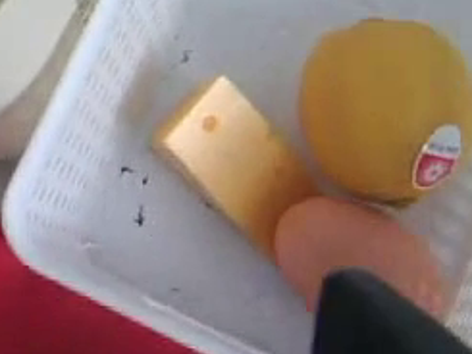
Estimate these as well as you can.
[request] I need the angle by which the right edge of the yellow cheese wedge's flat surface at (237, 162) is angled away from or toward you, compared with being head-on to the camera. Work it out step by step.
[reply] Normal (right, down, forward): [0.46, 0.16, -0.87]
Result: 28° away.
